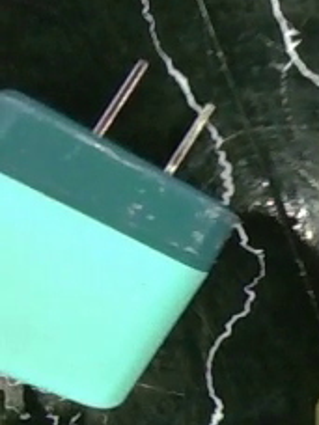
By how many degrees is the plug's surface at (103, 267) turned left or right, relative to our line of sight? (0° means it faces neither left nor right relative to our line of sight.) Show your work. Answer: Normal (right, down, forward): [-0.02, 0.10, -0.99]
Result: left by 4°
